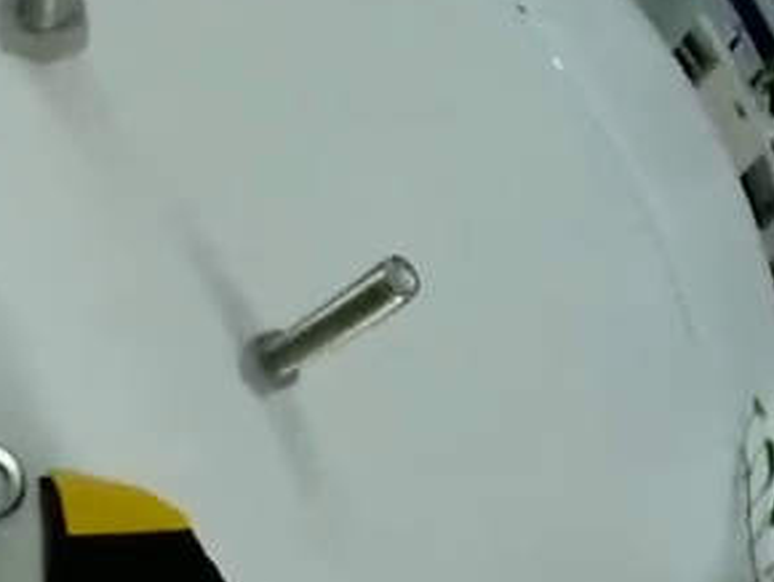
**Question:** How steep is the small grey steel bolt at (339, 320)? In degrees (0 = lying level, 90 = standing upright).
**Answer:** 89 degrees.

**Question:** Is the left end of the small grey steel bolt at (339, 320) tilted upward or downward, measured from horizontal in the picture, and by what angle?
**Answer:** 33 degrees down.

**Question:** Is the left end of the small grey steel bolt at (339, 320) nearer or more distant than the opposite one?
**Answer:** More distant.

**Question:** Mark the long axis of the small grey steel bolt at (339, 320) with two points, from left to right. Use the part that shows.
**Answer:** (261, 367) and (414, 269)

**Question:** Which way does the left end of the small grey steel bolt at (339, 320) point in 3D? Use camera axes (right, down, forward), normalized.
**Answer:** [-0.61, 0.37, 0.71]

